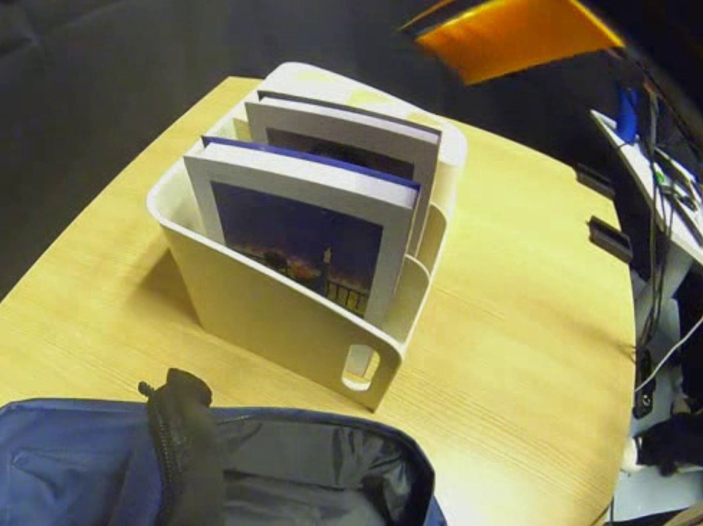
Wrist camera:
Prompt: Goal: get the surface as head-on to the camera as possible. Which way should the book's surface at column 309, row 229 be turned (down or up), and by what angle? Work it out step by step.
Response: Normal (right, down, forward): x=-0.34, y=0.65, z=-0.68
Result: turn it 41 deg up

